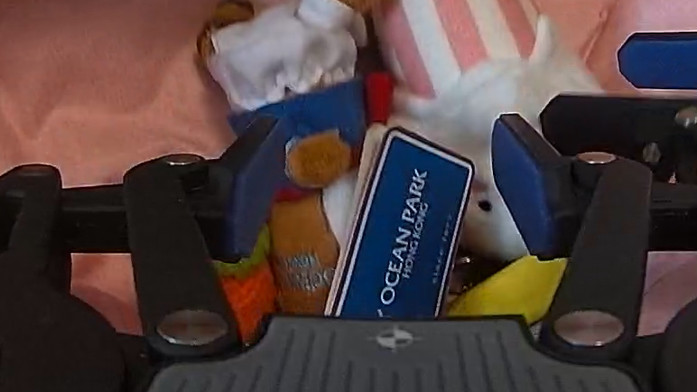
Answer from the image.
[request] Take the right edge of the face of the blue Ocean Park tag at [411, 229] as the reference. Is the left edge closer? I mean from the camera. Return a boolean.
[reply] True
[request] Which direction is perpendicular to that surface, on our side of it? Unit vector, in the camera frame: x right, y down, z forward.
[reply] [0.36, -0.01, -0.93]
